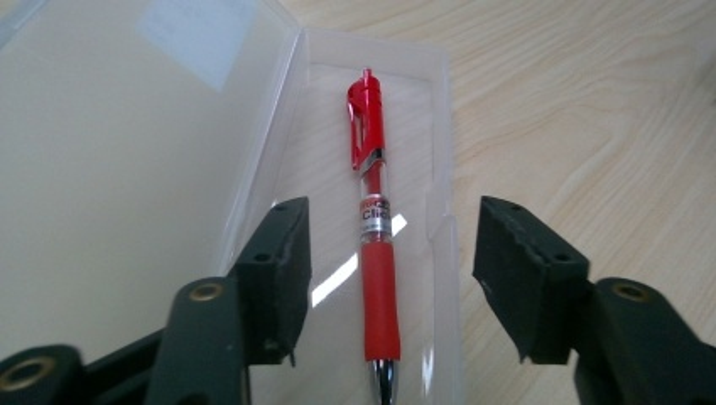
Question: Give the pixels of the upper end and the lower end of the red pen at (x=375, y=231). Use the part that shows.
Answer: (x=362, y=70) and (x=388, y=404)

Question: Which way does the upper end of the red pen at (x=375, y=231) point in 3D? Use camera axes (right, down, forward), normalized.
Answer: (-0.05, -0.87, 0.49)

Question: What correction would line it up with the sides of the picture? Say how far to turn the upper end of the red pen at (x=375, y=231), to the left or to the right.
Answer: turn it 4 degrees right

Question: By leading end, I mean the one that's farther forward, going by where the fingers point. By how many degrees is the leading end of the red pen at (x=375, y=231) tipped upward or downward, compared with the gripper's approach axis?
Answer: 43 degrees up

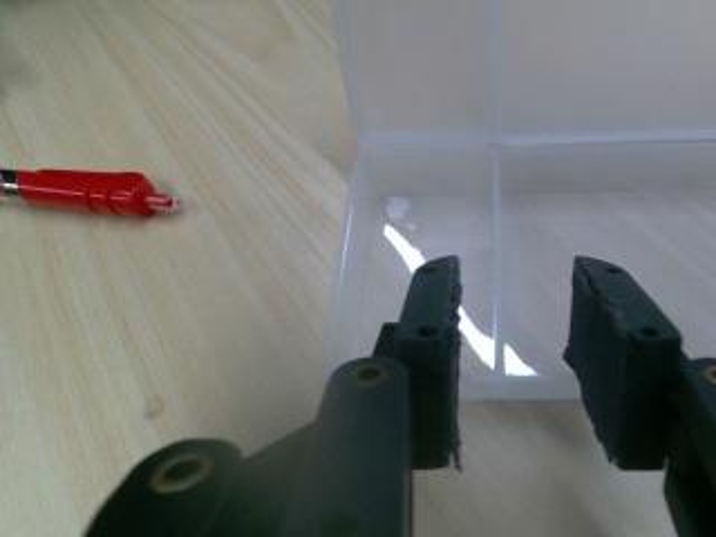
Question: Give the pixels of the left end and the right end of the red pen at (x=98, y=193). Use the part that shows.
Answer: (x=0, y=182) and (x=178, y=201)

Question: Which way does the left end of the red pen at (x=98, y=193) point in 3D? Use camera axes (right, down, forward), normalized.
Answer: (-0.95, -0.11, 0.29)

